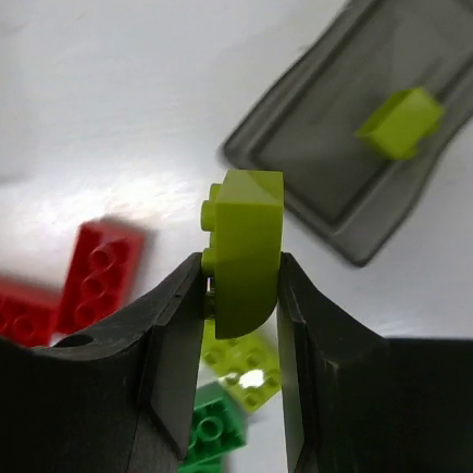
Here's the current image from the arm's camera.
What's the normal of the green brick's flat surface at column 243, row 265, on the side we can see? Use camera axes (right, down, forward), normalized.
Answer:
(-0.02, 0.40, -0.92)
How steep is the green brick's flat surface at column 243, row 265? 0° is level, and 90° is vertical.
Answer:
15°
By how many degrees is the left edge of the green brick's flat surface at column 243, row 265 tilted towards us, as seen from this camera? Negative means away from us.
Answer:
0
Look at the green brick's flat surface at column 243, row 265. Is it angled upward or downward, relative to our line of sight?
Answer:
down
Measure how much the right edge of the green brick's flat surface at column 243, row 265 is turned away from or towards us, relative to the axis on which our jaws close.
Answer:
away by 2°
